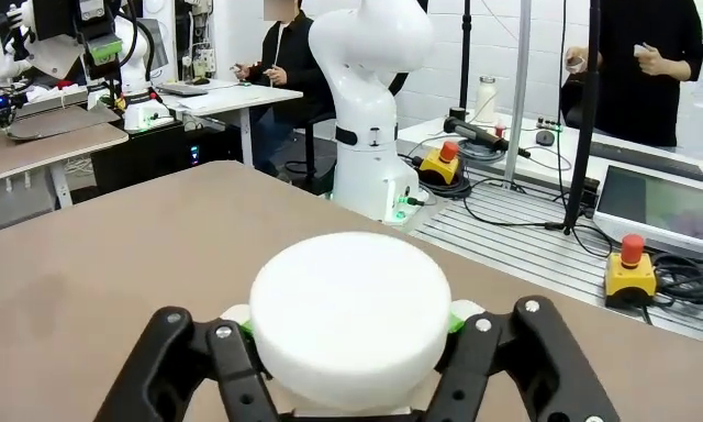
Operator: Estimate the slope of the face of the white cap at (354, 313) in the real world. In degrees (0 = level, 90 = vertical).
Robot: 9 degrees.
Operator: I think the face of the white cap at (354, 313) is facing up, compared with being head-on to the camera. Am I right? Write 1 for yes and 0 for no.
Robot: 1
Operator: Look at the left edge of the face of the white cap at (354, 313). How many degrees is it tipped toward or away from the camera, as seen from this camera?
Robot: Away from the camera by 5 degrees.
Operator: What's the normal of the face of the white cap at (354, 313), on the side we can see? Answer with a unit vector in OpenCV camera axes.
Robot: x=-0.07, y=-0.81, z=-0.58
